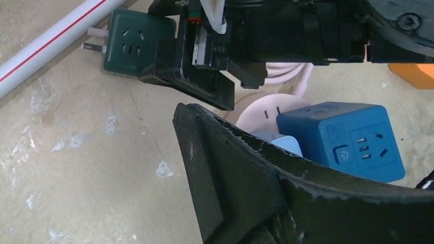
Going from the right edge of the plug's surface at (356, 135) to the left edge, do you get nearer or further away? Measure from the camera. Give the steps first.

Normal (right, down, forward): [0.37, 0.07, -0.93]
Result: Nearer

